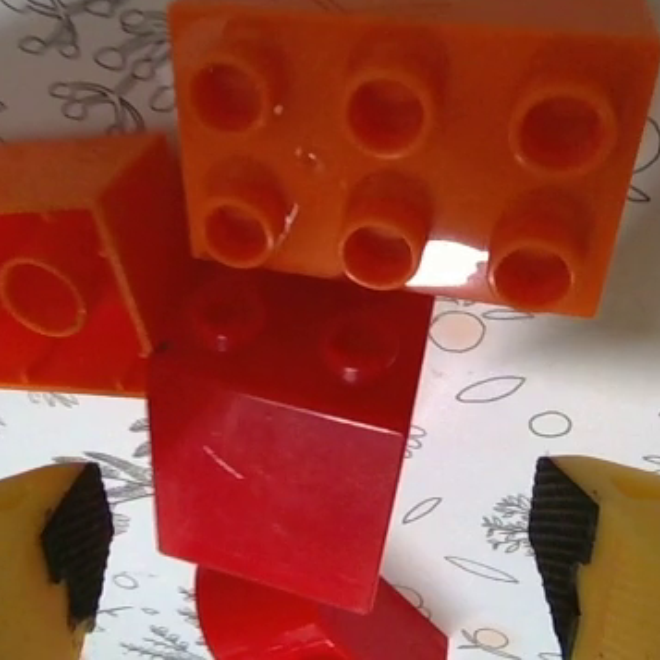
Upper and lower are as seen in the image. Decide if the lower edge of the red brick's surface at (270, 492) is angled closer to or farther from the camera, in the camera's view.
Farther.
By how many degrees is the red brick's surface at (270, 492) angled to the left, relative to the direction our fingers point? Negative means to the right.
15
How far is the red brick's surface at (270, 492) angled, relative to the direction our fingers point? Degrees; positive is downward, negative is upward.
5
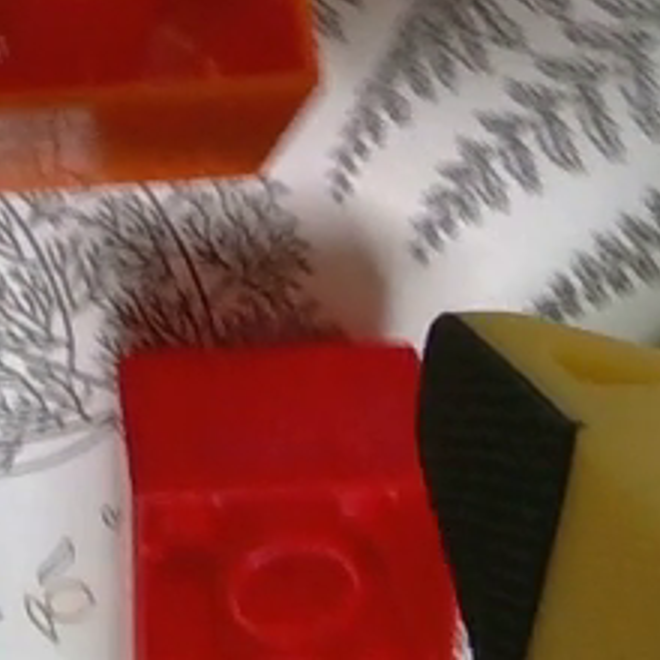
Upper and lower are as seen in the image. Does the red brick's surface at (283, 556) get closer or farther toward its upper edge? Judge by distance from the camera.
Closer.
